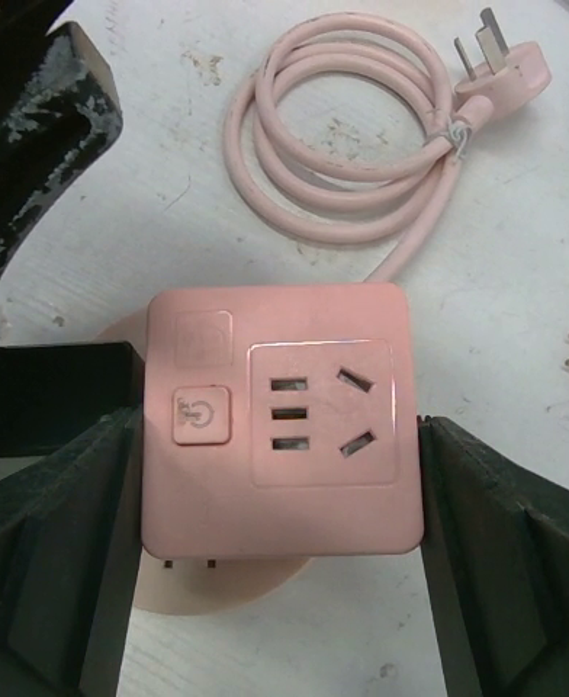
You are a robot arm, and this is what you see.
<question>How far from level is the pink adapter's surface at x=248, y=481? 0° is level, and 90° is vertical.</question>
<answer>9 degrees</answer>
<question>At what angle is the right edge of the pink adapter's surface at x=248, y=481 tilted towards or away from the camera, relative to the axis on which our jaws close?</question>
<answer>Towards the camera by 3 degrees</answer>
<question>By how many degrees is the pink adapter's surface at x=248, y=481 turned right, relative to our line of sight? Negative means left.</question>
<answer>-7</answer>
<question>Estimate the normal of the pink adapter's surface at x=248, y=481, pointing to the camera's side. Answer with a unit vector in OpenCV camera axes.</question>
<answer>(-0.06, -0.21, -0.97)</answer>
